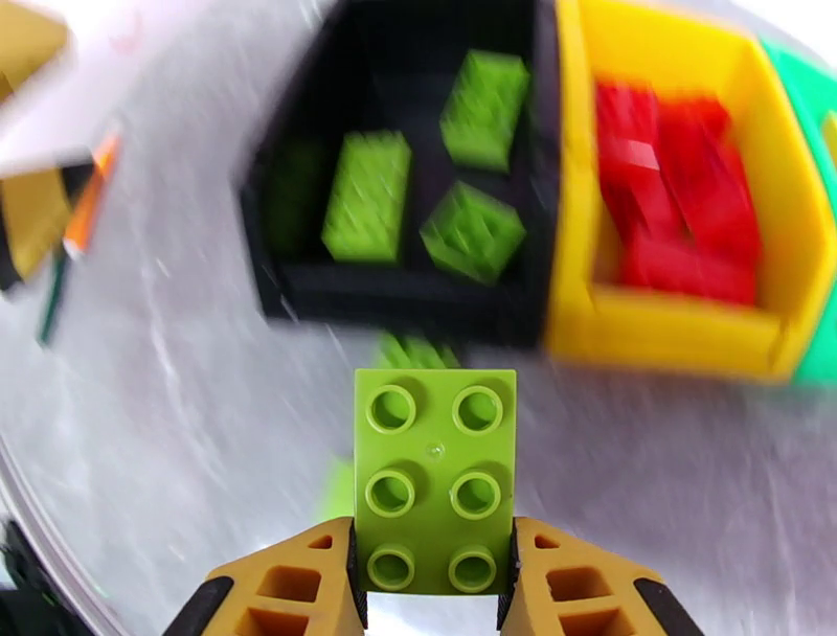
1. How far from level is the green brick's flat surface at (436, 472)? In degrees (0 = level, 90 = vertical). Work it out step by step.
Normal (right, down, forward): [-0.07, -0.16, -0.98]
Up: [-0.16, -0.30, -0.94]
Result: 10 deg
